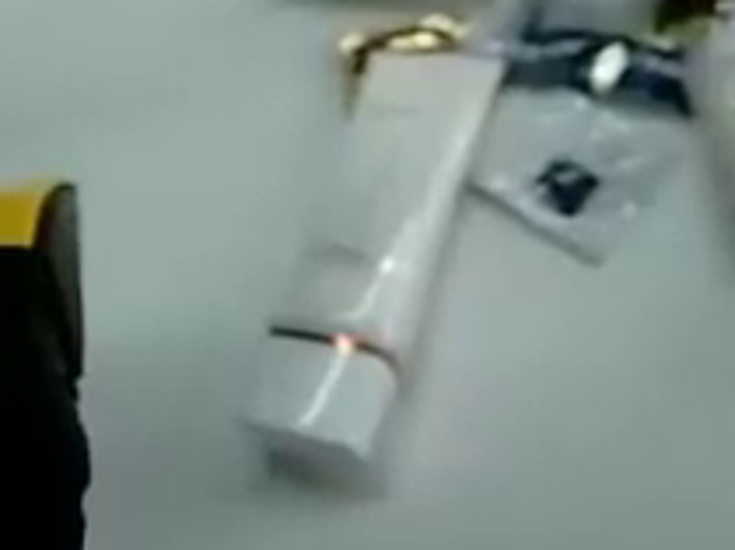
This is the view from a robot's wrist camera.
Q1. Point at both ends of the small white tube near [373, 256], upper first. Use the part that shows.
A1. [440, 42] and [305, 466]

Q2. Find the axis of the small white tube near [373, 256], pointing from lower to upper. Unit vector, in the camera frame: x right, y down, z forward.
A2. x=0.25, y=-0.80, z=0.55

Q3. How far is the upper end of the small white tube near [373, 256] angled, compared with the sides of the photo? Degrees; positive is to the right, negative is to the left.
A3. 18

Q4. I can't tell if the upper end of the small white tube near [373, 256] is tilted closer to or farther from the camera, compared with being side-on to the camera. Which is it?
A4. Farther

